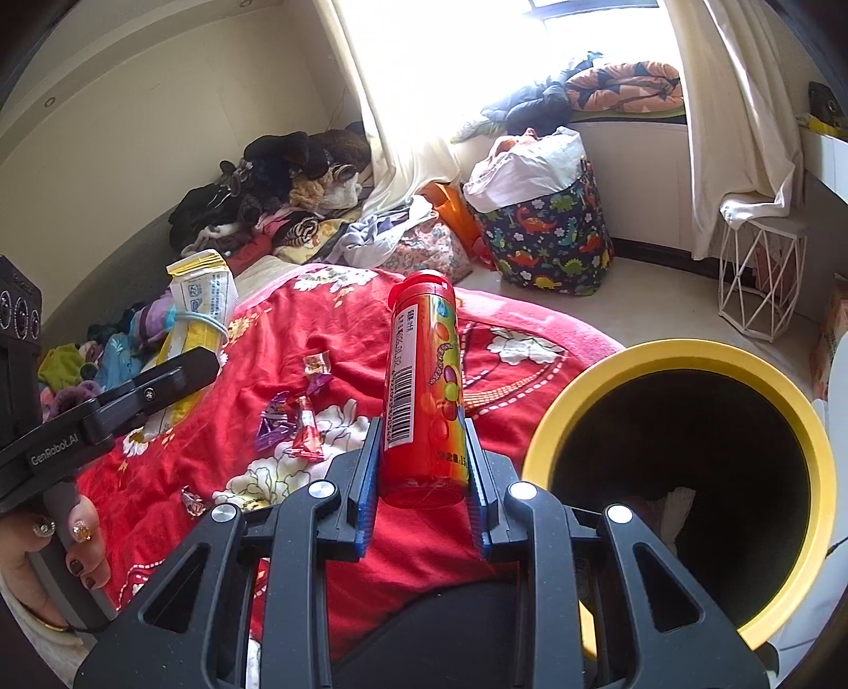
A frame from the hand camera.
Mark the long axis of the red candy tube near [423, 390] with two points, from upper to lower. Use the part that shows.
[425, 270] and [421, 509]
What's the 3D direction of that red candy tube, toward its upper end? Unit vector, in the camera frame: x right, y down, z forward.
(0.01, -0.76, 0.64)
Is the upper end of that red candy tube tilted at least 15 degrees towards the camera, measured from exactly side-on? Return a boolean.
False
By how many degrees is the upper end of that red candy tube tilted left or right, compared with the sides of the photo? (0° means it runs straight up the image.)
1 degree right
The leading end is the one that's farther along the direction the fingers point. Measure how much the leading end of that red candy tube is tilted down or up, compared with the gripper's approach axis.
36 degrees up
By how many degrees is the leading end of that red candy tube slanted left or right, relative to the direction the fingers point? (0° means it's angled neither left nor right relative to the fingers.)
1 degree right
